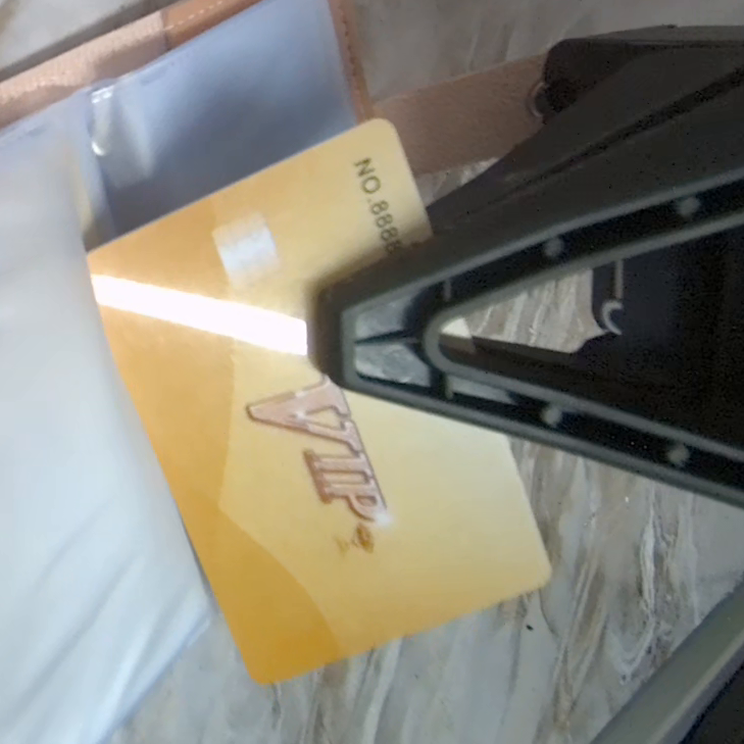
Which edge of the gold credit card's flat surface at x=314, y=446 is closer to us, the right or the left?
Left
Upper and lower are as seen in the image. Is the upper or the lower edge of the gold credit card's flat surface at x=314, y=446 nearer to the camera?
Upper
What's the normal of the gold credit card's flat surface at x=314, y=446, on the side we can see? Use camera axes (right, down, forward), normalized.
[0.46, 0.38, -0.80]
